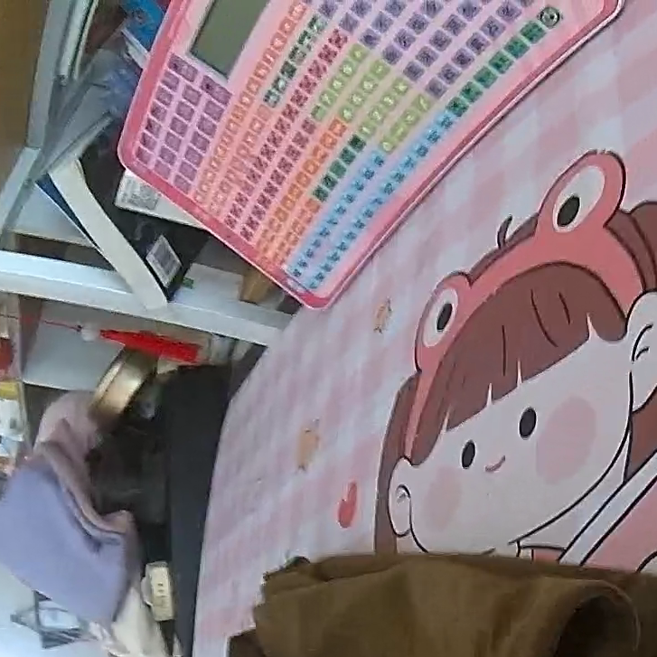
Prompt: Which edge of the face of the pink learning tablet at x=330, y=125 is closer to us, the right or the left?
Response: right

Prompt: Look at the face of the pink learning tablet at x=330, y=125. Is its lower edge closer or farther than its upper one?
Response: farther

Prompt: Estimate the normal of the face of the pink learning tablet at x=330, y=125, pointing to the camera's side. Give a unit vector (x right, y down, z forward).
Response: (-0.50, 0.59, -0.63)

